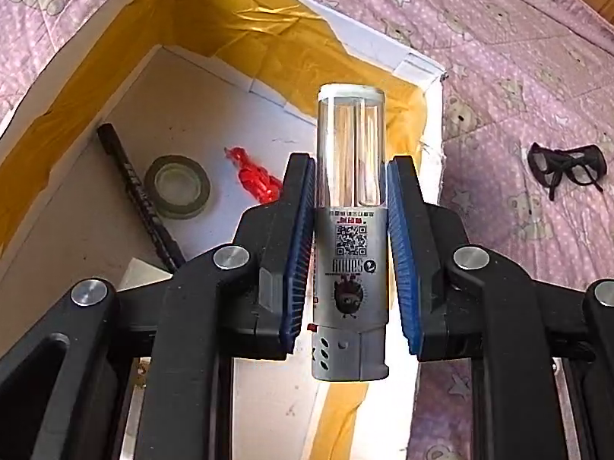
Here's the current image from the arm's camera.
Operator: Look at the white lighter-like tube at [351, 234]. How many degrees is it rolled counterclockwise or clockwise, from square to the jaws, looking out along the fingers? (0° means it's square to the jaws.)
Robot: 0°
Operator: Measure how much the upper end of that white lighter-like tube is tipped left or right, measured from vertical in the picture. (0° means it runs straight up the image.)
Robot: 0°
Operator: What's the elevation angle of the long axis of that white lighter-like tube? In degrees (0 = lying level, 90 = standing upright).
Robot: 15°
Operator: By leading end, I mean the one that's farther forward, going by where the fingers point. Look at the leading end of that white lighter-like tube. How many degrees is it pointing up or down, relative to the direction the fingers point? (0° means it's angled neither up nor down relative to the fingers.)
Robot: 47° up
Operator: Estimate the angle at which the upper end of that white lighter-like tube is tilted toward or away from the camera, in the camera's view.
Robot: 6° away
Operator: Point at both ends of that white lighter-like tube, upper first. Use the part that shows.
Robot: [351, 84] and [351, 381]
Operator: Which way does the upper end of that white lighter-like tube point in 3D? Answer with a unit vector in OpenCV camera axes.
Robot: [0.03, -0.99, 0.10]
